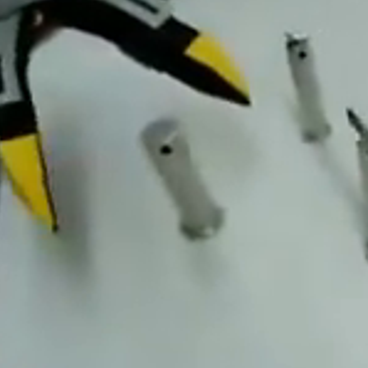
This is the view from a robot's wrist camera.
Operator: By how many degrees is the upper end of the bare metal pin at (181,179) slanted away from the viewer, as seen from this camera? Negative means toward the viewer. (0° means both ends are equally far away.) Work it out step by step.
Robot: Ends: upper (155,121); lower (210,236)
Axis, lower to upper (right, down, forward): [-0.34, -0.70, -0.63]
Result: -39
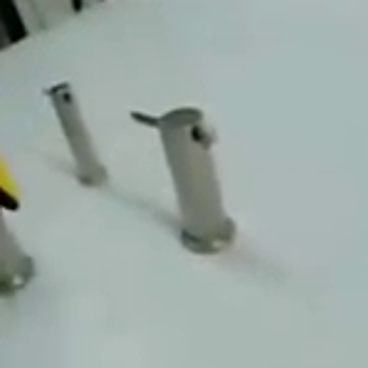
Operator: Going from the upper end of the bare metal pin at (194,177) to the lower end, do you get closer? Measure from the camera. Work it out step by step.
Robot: Ends: lower (211,252); upper (177,102)
Axis, upper to lower (right, down, forward): [0.19, 0.82, 0.54]
Result: no
